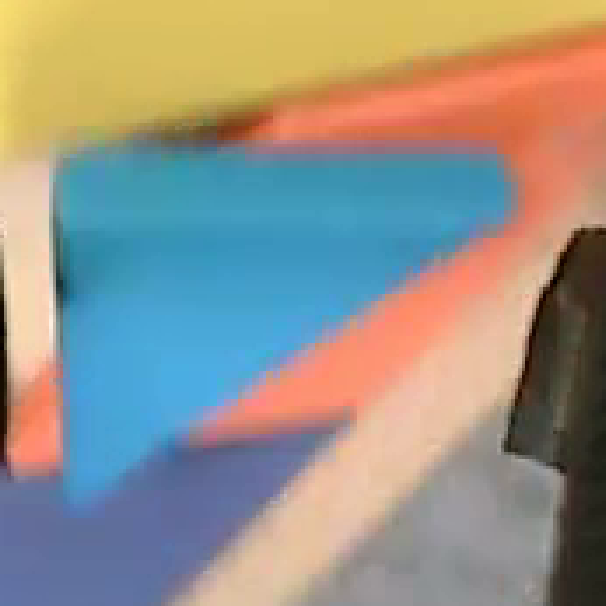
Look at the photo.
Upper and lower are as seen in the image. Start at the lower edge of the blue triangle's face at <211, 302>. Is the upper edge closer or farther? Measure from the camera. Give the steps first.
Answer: Normal (right, down, forward): x=0.13, y=0.78, z=-0.61
Result: closer
